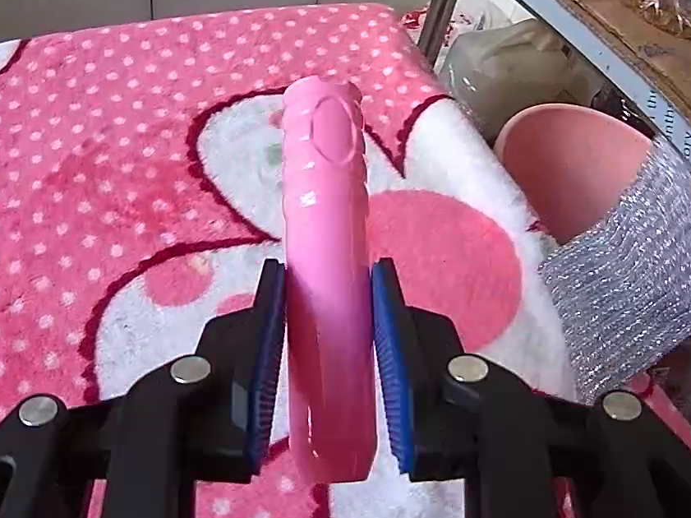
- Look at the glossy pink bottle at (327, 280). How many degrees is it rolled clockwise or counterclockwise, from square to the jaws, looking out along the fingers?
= CCW by 4 deg
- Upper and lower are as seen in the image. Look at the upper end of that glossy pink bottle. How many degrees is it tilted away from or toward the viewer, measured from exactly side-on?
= Away by 14 deg
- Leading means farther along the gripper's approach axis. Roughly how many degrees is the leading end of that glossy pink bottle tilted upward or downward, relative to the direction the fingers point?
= Up by 48 deg
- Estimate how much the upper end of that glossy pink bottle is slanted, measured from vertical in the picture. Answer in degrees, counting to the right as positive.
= -3
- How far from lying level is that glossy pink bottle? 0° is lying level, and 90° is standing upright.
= 18 deg
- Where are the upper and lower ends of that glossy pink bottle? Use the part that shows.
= (317, 76) and (338, 482)
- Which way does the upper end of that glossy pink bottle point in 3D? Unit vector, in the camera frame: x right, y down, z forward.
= [-0.06, -0.97, 0.25]
